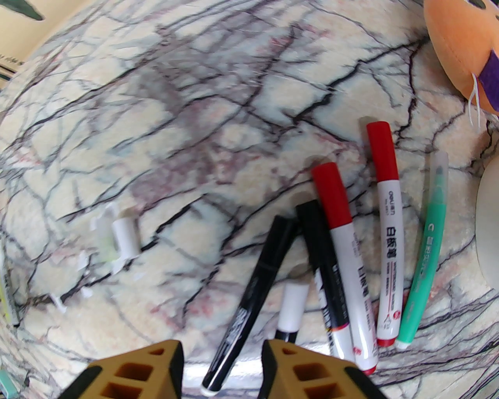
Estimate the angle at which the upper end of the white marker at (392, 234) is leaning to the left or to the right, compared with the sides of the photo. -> 2° left
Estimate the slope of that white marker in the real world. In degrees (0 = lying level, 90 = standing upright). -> 0°
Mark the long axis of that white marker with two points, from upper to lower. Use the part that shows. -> (377, 121) and (385, 346)
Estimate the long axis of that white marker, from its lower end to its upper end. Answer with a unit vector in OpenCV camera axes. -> (-0.05, -0.99, 0.12)
